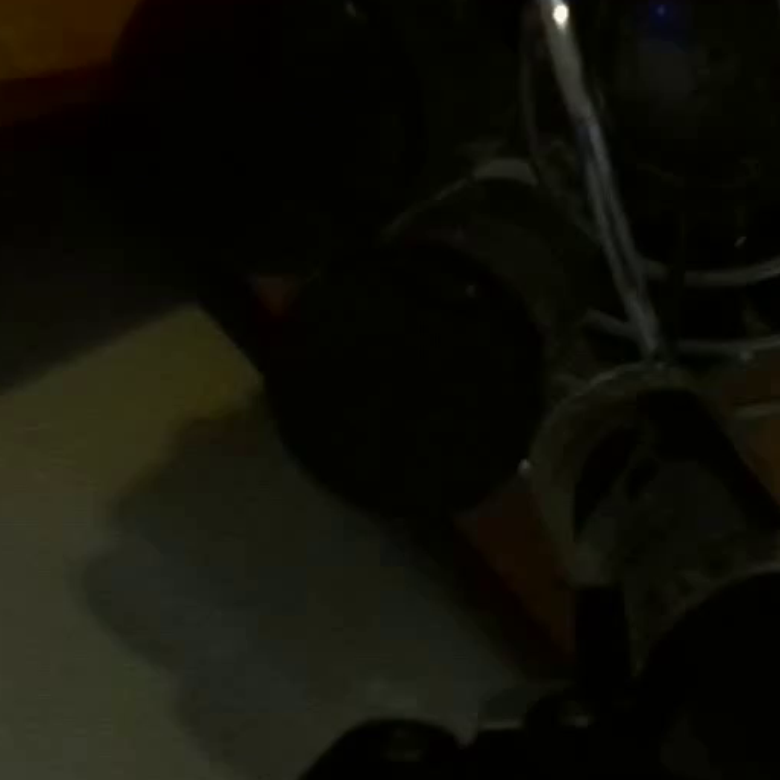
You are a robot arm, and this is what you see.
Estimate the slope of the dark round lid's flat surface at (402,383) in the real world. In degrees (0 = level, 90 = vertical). 2 deg.
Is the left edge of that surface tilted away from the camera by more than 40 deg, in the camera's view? No.
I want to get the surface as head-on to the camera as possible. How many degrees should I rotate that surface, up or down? Turn it 20 deg up.
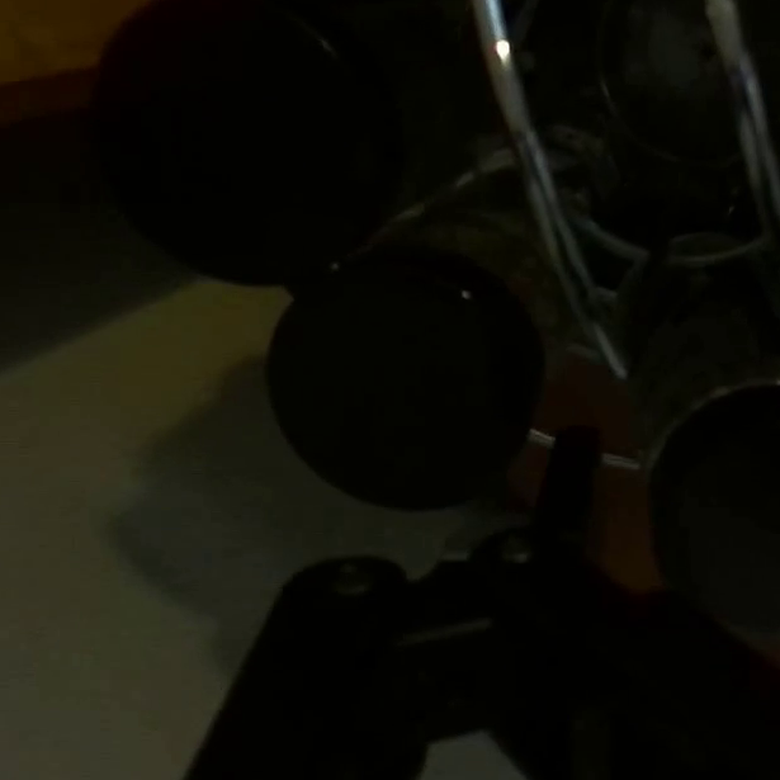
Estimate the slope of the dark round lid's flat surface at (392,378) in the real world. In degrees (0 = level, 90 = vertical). 6 deg.
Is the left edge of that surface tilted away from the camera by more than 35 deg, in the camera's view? No.
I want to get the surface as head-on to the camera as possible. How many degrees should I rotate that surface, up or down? Turn it 21 deg up.
